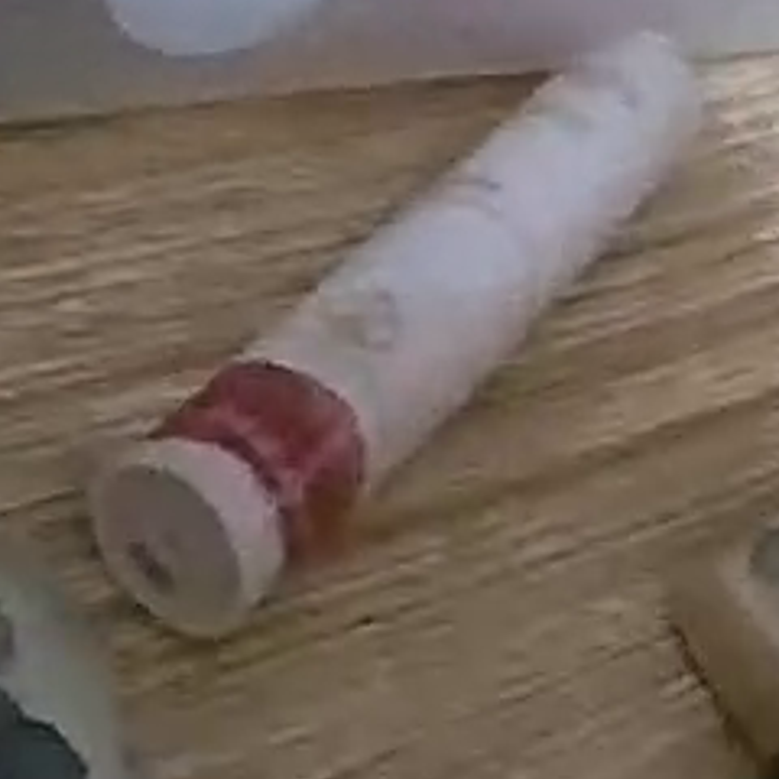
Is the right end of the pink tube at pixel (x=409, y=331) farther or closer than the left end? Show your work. Ends: right (x=678, y=52); left (x=123, y=595)
Axis, left to right (right, down, forward): (0.51, -0.47, 0.72)
Result: Farther
